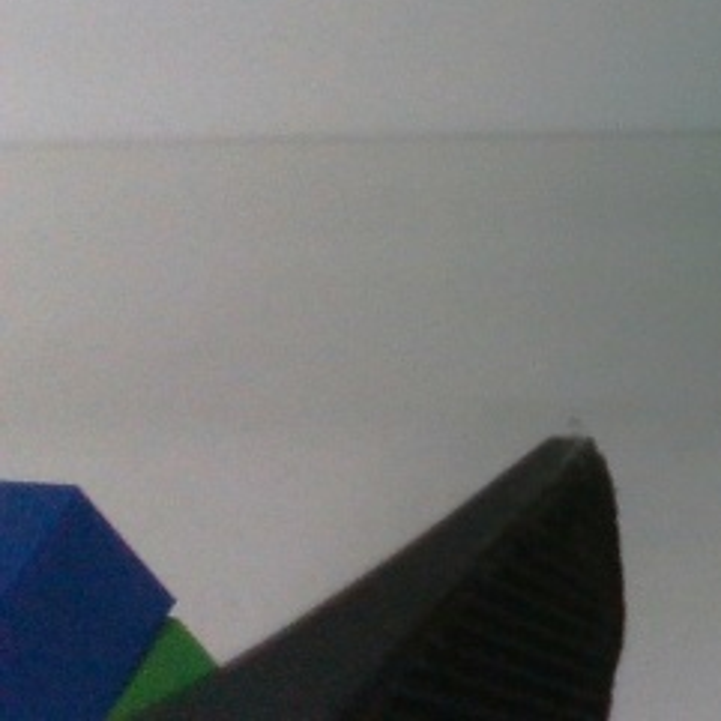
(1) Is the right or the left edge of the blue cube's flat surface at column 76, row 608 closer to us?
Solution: left
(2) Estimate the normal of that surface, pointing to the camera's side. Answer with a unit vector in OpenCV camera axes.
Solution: x=0.82, y=-0.03, z=-0.58
